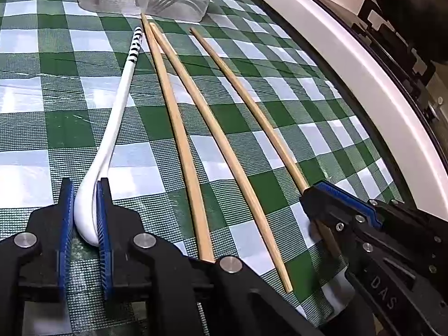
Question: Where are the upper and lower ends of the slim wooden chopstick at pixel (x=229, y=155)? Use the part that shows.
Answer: (x=150, y=25) and (x=288, y=293)

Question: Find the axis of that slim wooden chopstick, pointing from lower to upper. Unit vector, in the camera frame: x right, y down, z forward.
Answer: (-0.43, -0.83, 0.34)

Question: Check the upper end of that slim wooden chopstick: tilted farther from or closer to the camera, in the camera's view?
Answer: Farther from the camera

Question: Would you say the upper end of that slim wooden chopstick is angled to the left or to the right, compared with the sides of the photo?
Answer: To the left

